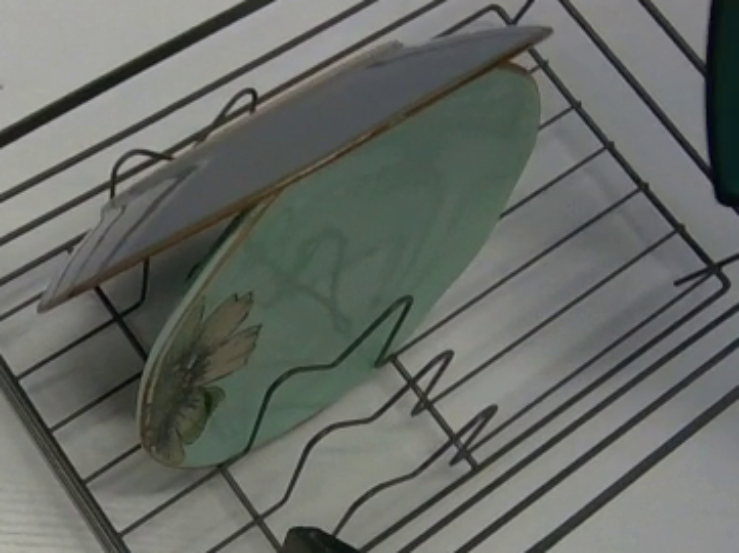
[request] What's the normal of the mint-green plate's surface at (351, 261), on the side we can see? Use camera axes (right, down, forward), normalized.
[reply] x=0.63, y=0.62, z=-0.46
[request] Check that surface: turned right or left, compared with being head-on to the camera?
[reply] Right
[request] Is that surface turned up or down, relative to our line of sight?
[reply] Down
